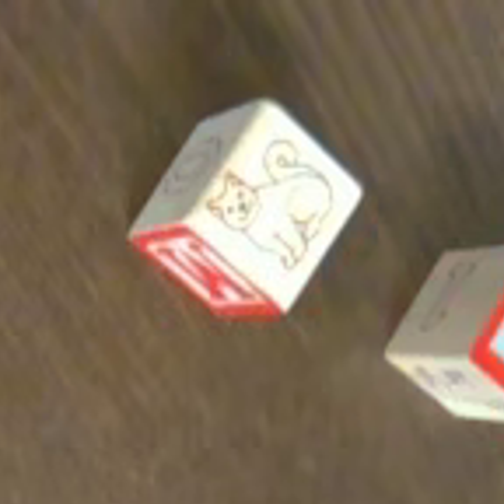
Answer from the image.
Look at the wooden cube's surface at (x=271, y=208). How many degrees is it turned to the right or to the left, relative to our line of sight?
to the right by 31 degrees

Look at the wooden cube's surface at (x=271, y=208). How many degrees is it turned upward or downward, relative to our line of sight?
upward by 6 degrees

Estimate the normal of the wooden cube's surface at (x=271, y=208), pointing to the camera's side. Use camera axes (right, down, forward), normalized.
[0.50, -0.06, -0.87]

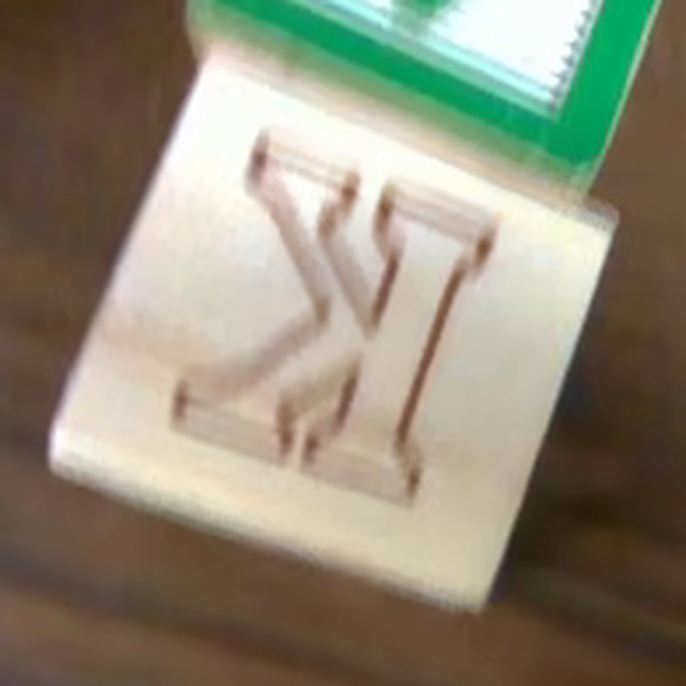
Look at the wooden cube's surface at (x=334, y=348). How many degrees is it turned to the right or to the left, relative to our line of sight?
to the left by 1 degree

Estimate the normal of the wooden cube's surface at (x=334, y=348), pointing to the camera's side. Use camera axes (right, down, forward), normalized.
[-0.02, -0.22, -0.97]

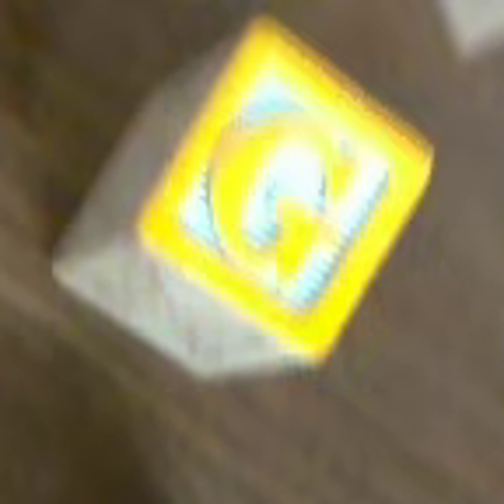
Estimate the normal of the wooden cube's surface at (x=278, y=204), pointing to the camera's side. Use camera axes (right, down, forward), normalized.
[0.47, -0.15, -0.87]

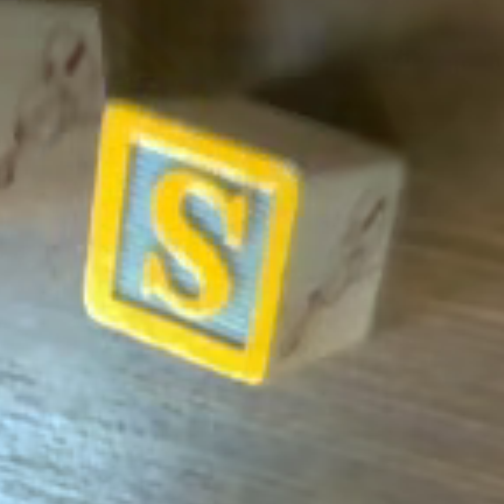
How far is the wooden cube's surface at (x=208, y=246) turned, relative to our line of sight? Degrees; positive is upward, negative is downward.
-11

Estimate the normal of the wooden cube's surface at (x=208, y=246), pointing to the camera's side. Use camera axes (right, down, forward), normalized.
[-0.53, 0.16, -0.83]

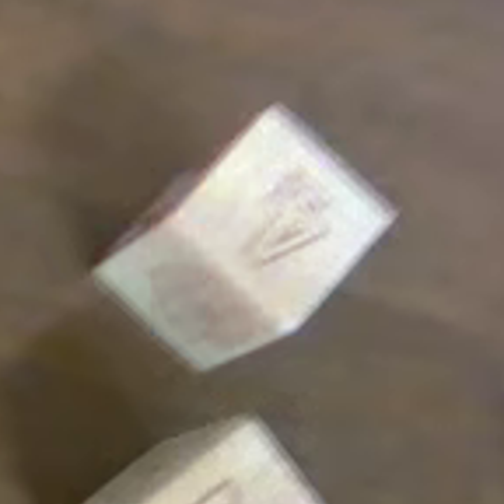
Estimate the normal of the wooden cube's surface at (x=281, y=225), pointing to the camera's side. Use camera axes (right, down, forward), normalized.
[0.51, -0.29, -0.81]

